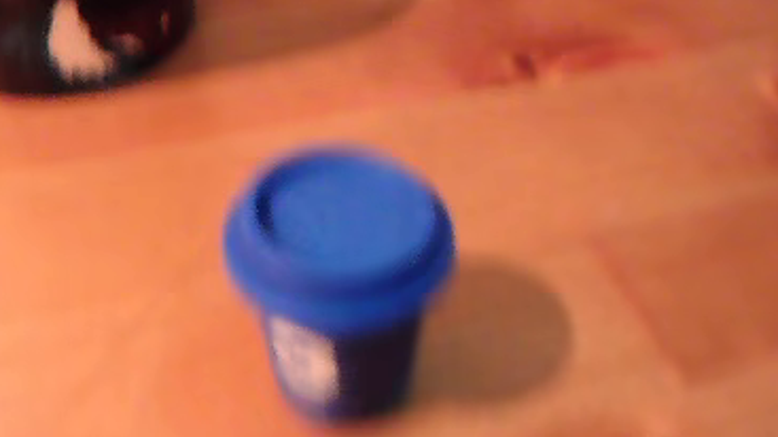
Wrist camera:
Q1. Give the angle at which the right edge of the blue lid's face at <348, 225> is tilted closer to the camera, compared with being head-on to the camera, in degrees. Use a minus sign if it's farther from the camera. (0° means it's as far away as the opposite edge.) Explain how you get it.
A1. Normal (right, down, forward): (0.03, -0.71, -0.70)
Result: 0

